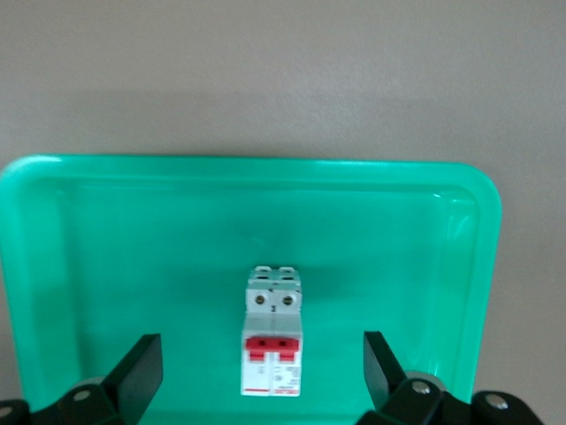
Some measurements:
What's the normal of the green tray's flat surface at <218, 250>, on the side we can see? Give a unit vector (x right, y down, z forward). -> [0.01, 0.23, -0.97]
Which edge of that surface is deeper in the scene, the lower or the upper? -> The lower edge.
